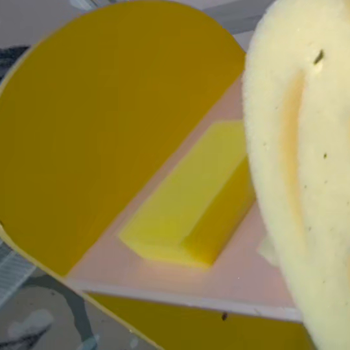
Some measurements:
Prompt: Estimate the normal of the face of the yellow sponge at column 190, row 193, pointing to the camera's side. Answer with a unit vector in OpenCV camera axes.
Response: x=-0.64, y=-0.64, z=-0.43

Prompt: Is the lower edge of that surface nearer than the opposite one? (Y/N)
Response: Y

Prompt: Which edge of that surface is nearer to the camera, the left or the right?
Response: the right edge

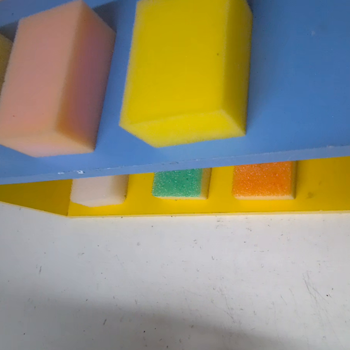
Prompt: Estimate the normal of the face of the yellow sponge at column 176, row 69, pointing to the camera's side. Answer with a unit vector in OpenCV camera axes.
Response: x=-0.61, y=-0.31, z=-0.73

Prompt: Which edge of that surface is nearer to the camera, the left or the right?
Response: the right edge

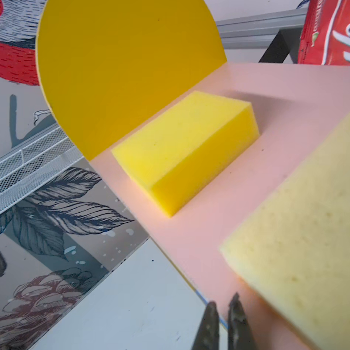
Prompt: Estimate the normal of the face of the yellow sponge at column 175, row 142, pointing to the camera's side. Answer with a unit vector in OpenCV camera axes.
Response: x=-0.43, y=-0.70, z=-0.57

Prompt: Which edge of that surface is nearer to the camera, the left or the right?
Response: the right edge

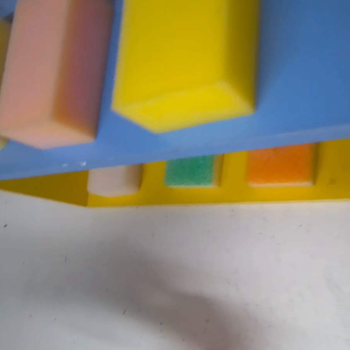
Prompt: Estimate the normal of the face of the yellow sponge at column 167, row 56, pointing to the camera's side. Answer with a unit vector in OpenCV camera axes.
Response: x=-0.69, y=-0.22, z=-0.69

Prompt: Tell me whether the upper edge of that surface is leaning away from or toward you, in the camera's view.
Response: away

